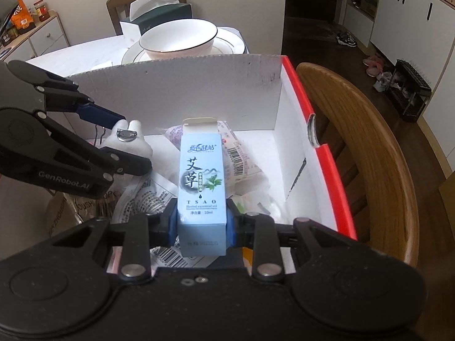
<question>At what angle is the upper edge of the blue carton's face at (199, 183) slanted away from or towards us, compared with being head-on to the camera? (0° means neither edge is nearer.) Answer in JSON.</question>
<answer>{"direction": "away", "degrees": 28}</answer>
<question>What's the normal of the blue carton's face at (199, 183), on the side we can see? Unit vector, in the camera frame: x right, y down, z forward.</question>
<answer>x=0.03, y=-0.52, z=-0.85</answer>
